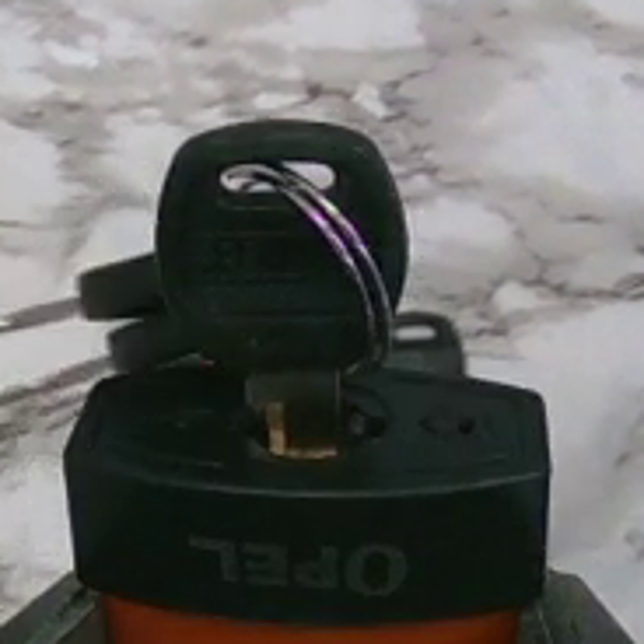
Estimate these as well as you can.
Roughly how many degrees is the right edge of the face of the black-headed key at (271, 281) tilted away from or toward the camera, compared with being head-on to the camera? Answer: toward the camera by 6°
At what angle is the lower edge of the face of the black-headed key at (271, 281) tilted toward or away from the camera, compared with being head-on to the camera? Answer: away from the camera by 20°
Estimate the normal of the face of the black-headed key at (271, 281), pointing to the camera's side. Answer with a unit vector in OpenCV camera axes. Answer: [-0.07, 0.37, -0.93]
